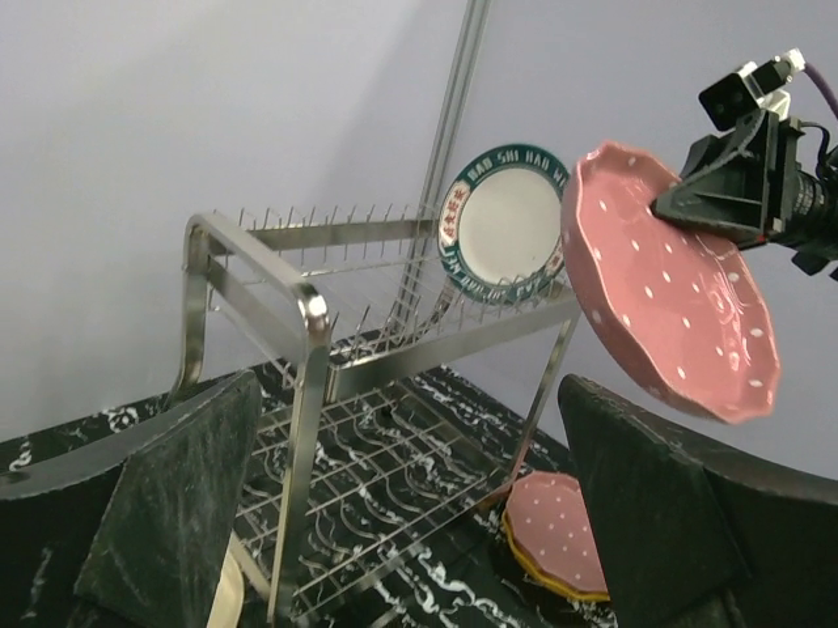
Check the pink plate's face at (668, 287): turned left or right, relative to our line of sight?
right
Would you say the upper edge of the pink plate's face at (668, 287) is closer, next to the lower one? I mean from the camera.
nope
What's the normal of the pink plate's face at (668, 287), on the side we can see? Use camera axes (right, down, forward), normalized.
(0.49, -0.39, -0.78)
